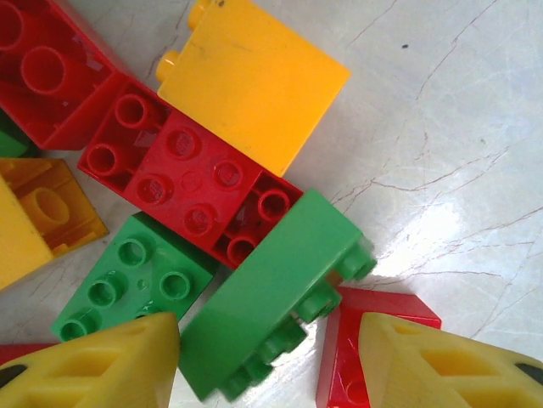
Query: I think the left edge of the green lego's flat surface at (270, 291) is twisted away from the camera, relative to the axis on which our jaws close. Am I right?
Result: Yep.
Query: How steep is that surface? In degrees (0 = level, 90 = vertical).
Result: 22 degrees.
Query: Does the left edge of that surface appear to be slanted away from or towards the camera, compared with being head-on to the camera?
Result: Away from the camera.
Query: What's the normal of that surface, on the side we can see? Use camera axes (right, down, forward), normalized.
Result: x=-0.33, y=-0.06, z=-0.94
